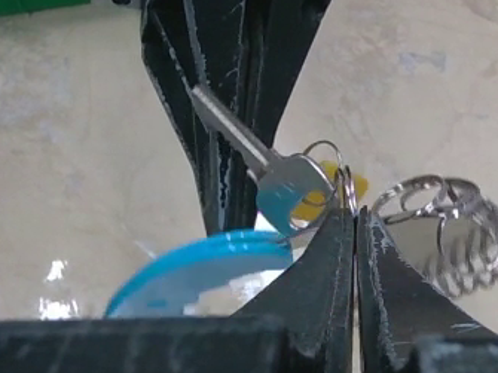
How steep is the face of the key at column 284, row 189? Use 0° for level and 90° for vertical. 47°
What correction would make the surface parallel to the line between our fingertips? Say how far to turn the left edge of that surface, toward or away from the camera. Turn it toward the camera by 21°
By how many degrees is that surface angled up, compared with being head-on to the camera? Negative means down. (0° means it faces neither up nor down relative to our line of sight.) -10
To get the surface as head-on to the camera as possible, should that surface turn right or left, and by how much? Turn it right by 28°
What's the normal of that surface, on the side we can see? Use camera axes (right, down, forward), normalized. [-0.52, 0.15, -0.84]
